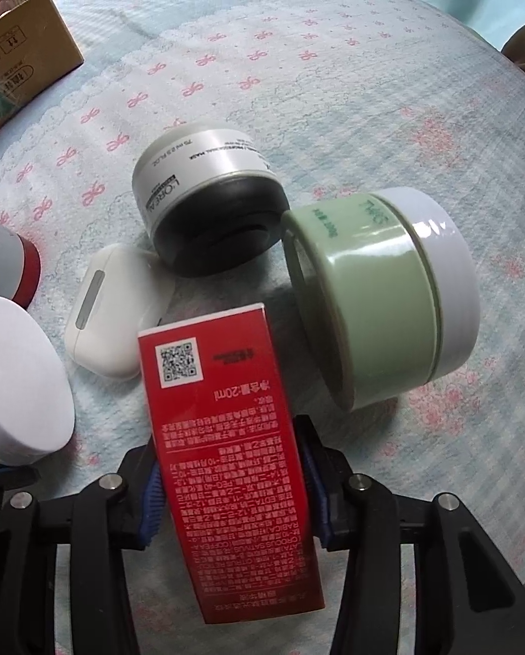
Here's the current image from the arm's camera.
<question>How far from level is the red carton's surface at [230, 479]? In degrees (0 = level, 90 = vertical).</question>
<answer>7°</answer>
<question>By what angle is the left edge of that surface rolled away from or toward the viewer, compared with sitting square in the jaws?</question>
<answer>5° away from the viewer</answer>
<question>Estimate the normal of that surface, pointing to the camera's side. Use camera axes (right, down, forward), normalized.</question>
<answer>[0.01, -0.29, -0.96]</answer>
